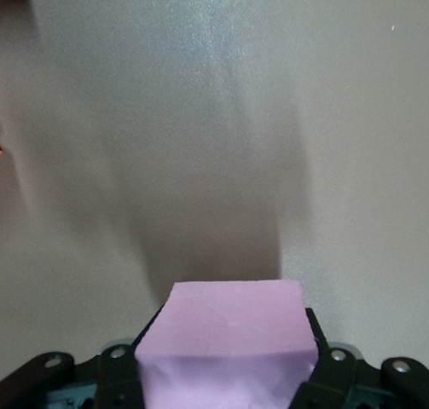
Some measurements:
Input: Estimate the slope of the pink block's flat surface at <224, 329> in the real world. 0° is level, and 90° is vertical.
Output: 84 deg
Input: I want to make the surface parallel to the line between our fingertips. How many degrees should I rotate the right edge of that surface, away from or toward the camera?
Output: turn it 1 deg toward the camera
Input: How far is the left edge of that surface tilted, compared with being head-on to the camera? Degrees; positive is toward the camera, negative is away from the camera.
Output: -5
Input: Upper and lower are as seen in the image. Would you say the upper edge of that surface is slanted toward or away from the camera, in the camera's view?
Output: away from the camera
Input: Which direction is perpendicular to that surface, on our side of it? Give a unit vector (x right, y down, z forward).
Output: x=-0.05, y=-0.96, z=-0.27
